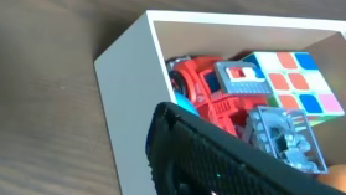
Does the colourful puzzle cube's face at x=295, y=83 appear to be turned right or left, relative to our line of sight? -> Right.
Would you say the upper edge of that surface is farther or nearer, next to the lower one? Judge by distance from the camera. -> Farther.
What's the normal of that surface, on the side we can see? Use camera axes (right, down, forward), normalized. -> [0.50, -0.35, -0.79]
